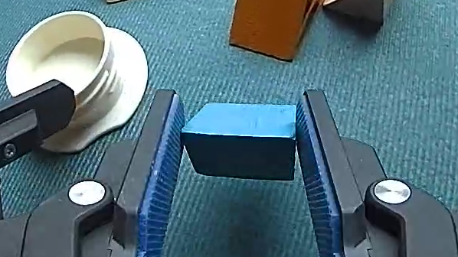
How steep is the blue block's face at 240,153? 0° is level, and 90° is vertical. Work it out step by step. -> Normal (right, down, forward): x=-0.13, y=0.82, z=-0.56
Up: x=-0.23, y=-0.45, z=-0.86
Result: 82°.
